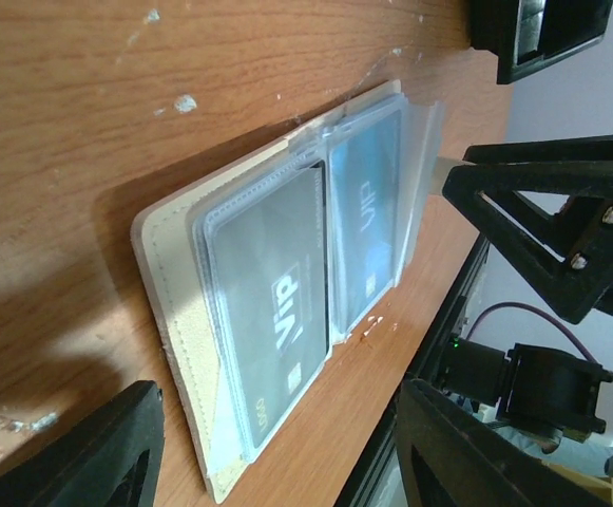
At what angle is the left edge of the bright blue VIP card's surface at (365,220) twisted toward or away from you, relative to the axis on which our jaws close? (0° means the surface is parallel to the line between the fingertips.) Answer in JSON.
{"direction": "toward", "degrees": 53}
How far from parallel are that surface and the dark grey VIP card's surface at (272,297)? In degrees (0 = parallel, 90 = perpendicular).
2 degrees
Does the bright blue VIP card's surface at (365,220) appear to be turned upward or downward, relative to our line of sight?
down
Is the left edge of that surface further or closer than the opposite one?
closer
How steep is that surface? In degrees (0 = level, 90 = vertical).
3 degrees
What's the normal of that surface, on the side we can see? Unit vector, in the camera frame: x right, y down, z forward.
[0.83, 0.23, -0.50]
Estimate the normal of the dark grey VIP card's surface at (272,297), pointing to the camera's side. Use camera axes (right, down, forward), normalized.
[0.85, 0.22, -0.48]
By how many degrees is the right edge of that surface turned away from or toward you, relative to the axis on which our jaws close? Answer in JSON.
{"direction": "away", "degrees": 55}
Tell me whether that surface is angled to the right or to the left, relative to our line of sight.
right
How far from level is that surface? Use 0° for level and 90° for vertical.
1 degree
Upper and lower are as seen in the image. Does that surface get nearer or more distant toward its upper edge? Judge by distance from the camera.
nearer
